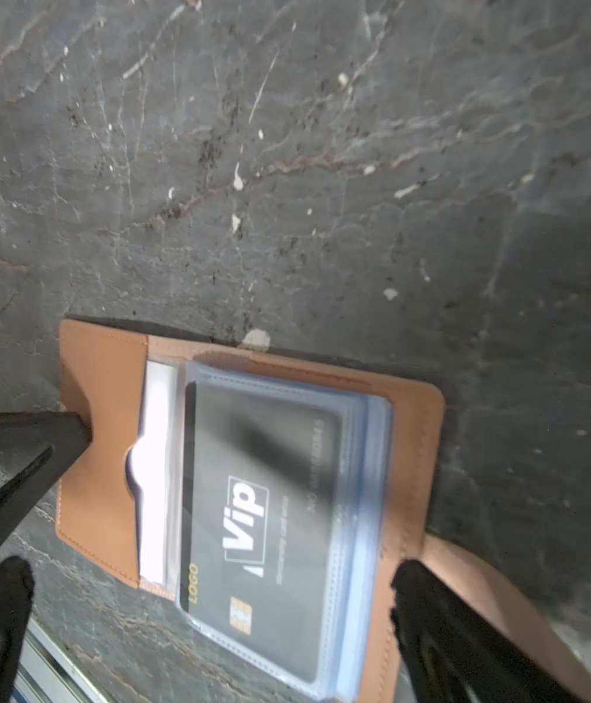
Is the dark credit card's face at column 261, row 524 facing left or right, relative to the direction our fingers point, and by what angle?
33° left

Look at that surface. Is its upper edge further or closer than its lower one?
Closer

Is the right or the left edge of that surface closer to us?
Right

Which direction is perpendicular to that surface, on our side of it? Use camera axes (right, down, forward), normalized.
[-0.34, 0.16, -0.93]

